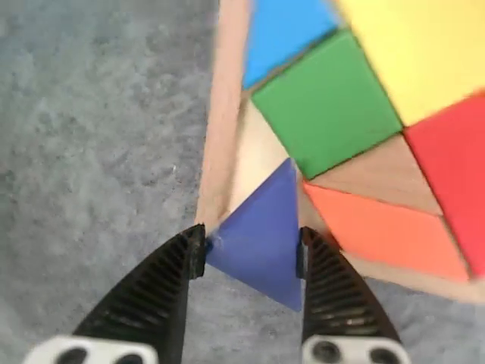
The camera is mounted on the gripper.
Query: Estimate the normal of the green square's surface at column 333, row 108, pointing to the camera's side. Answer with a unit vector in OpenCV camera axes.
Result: (-0.10, 0.49, -0.87)
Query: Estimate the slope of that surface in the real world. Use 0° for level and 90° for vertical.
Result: 2°.
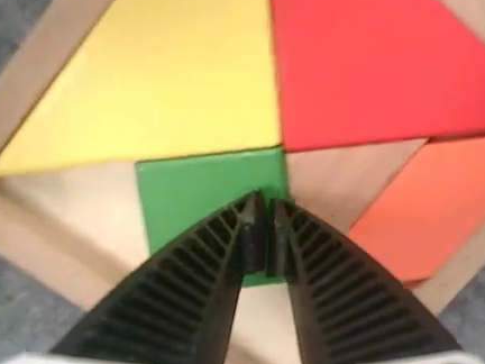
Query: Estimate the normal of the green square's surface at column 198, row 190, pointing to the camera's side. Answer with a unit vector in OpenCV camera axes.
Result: (-0.08, 0.38, -0.92)
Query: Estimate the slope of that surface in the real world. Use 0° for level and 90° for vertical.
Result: 4°.
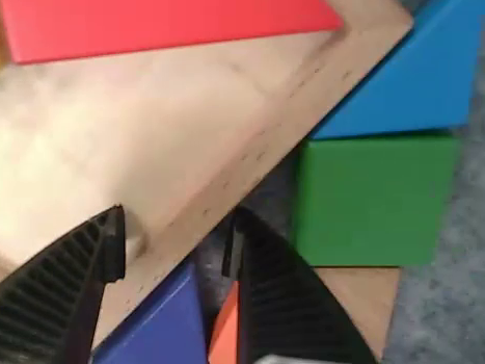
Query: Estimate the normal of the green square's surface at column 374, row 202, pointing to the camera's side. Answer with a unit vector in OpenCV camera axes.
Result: (0.12, 0.45, -0.89)
